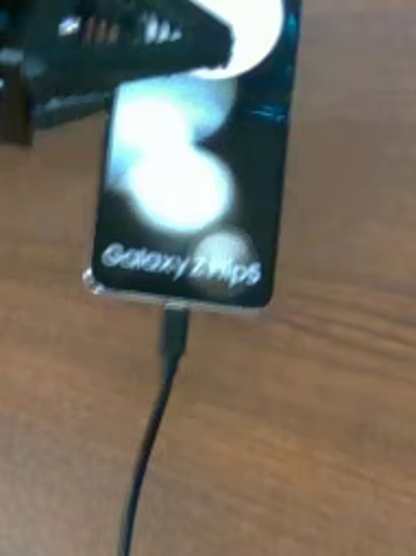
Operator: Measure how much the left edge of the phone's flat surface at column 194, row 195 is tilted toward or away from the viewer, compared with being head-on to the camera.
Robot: Toward the viewer by 10 deg
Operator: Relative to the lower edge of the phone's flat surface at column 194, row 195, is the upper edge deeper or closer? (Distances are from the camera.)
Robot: Deeper
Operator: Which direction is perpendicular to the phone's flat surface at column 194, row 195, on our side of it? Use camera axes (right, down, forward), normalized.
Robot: x=0.19, y=-0.23, z=-0.95
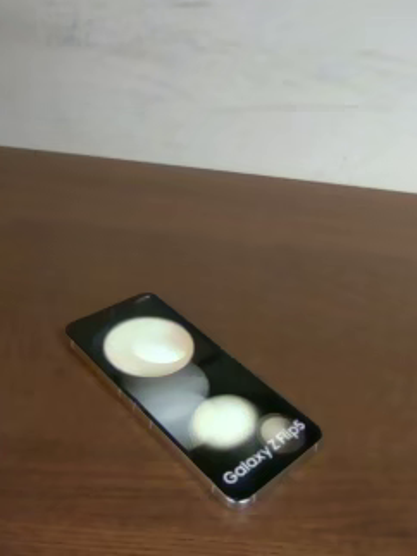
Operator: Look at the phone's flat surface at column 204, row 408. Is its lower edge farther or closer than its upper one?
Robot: Closer
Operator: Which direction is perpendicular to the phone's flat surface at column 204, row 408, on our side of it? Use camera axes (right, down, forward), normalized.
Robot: x=0.08, y=-0.81, z=-0.58
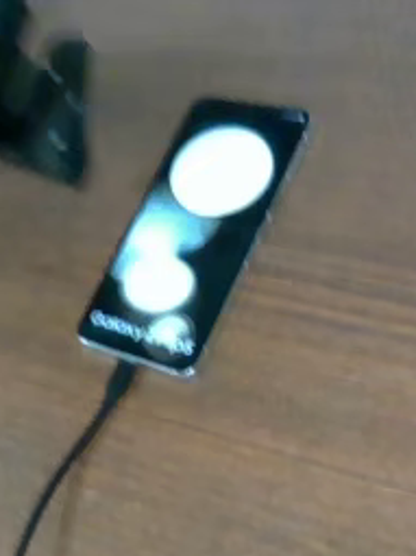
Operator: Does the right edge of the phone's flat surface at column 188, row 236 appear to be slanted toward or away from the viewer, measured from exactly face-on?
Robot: Toward the viewer
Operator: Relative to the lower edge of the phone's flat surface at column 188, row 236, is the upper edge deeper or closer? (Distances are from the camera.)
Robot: Deeper
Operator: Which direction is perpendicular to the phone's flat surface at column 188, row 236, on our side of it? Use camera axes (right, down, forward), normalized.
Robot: x=-0.17, y=-0.50, z=-0.85
